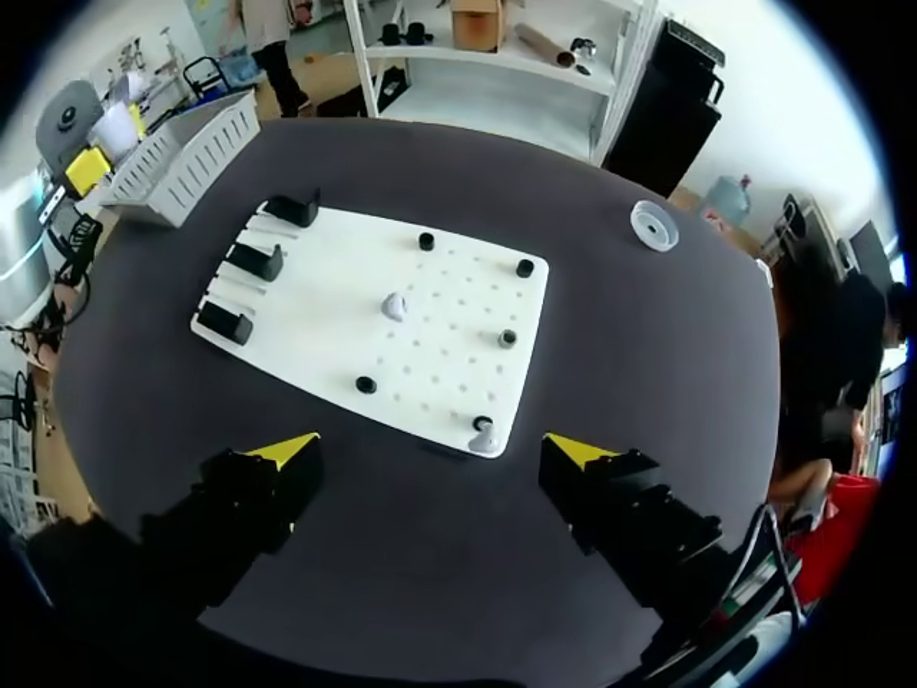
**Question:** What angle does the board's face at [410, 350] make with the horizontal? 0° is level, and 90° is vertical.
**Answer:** 0°

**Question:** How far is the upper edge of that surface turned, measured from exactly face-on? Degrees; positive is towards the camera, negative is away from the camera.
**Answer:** -16

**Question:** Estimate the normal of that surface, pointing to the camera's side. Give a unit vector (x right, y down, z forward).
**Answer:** (0.04, -0.30, -0.95)

